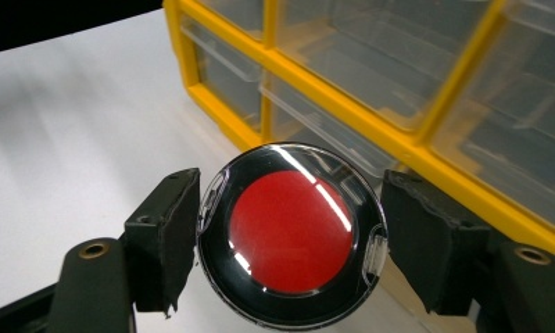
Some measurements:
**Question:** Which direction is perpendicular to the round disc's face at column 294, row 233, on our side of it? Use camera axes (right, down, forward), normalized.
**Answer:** (-0.02, -0.34, -0.94)

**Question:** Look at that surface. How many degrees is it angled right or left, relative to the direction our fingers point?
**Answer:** Left by 6°.

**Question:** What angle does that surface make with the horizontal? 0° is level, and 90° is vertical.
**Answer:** 20°.

